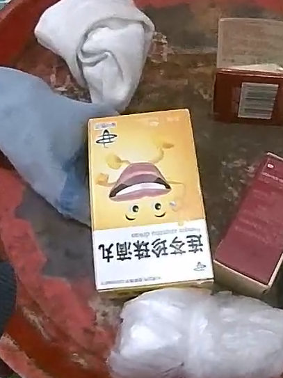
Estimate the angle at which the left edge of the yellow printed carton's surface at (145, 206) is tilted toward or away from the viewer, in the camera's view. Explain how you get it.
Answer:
Normal (right, down, forward): (-0.08, -0.36, -0.93)
Result: Away from the viewer by 4°.
